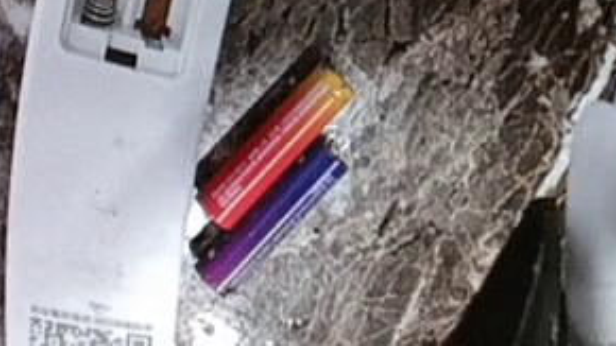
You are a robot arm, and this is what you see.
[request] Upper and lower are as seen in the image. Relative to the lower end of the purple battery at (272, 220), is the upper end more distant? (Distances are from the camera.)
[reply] No.
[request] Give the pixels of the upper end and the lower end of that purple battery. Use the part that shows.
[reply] (336, 155) and (208, 285)
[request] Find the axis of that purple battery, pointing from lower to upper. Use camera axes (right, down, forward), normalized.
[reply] x=0.70, y=-0.71, z=-0.12
